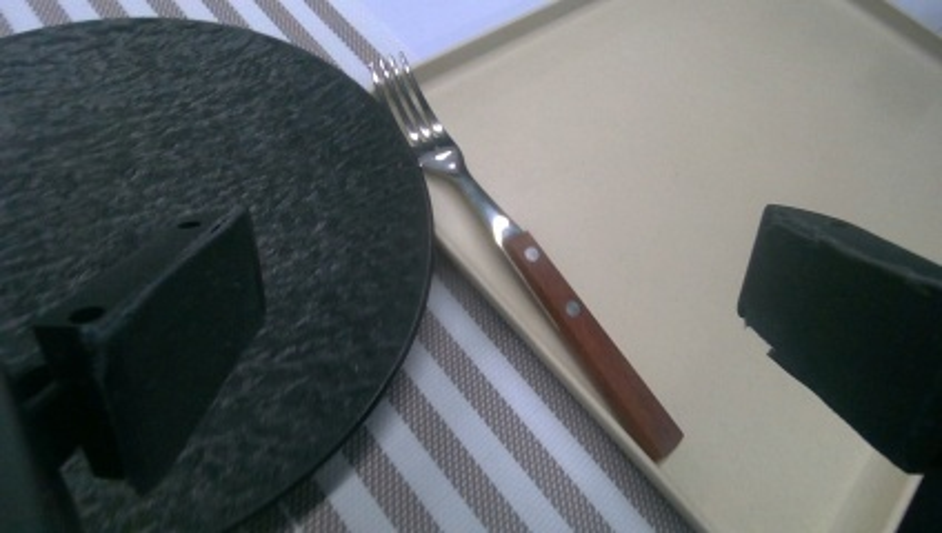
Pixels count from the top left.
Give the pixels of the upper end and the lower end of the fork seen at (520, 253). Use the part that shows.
(371, 64) and (675, 450)
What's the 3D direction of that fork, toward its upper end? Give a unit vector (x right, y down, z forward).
(-0.55, -0.76, 0.36)
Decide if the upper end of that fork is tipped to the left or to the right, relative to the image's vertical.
To the left
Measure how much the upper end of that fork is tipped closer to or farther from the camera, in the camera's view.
23° farther from the camera
